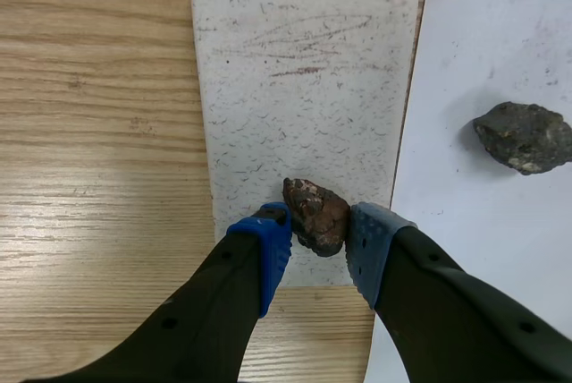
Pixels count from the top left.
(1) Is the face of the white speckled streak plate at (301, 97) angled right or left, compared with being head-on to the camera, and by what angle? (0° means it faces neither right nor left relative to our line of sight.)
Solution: right by 3°
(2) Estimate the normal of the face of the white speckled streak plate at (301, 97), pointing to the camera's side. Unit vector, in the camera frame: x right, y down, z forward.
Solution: [0.02, 0.38, -0.93]
